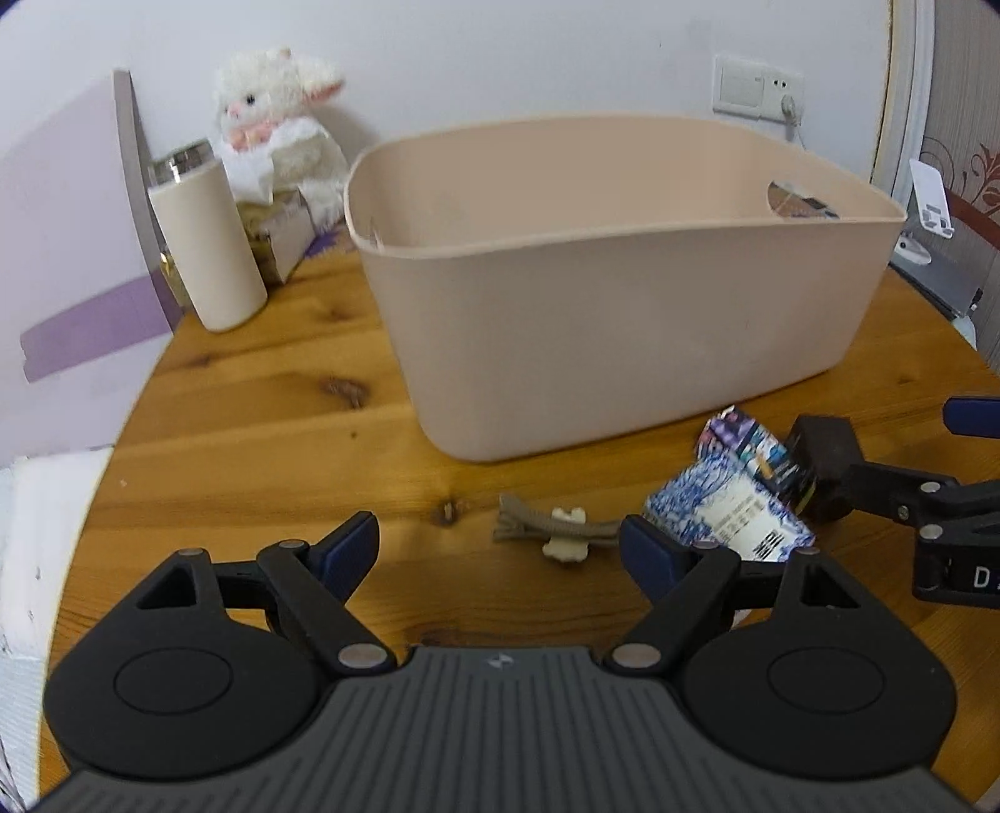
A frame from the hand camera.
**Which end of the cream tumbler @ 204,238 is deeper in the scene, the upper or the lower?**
Lower.

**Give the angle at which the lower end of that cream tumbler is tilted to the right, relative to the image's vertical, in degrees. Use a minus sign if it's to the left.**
19

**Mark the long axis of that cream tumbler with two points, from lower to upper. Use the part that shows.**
237,325 and 178,150

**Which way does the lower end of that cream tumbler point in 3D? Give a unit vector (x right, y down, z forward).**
x=0.04, y=0.71, z=0.71

